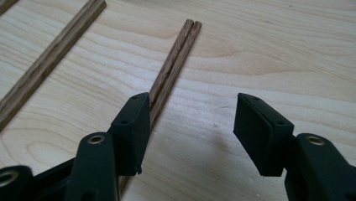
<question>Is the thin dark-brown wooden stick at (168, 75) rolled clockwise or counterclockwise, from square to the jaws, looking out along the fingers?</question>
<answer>CW</answer>
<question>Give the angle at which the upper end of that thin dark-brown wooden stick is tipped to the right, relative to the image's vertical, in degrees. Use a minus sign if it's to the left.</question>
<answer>24</answer>
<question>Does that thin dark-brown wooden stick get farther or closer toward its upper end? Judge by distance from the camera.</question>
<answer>farther</answer>
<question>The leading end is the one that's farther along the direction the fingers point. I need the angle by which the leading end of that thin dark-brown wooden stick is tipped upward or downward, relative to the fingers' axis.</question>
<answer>47 degrees up</answer>
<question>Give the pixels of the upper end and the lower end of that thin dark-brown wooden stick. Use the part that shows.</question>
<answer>(194, 19) and (145, 127)</answer>
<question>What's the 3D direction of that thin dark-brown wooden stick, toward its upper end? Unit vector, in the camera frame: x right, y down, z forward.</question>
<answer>[0.34, -0.85, 0.40]</answer>
